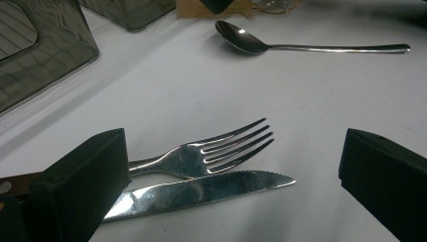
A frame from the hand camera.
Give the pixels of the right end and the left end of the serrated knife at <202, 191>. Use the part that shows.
<292, 173> and <103, 209>
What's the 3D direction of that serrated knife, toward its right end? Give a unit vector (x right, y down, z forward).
x=0.98, y=-0.13, z=0.18
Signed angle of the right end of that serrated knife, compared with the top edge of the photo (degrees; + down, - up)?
-11
